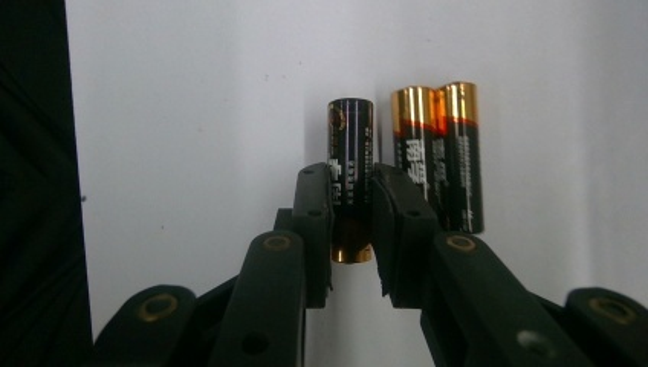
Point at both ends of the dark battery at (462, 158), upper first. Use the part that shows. (458, 81) and (467, 233)
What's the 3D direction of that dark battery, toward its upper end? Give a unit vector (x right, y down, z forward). (-0.05, -1.00, 0.02)
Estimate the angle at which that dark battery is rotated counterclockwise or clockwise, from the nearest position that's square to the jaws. 3° CCW
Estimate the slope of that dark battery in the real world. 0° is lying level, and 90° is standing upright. 2°
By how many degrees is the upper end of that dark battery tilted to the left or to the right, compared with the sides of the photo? 3° left
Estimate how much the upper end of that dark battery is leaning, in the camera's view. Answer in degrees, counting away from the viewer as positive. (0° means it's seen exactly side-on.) 4
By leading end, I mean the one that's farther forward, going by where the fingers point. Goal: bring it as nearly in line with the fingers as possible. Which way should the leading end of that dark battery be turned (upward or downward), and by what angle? Turn it 71° down
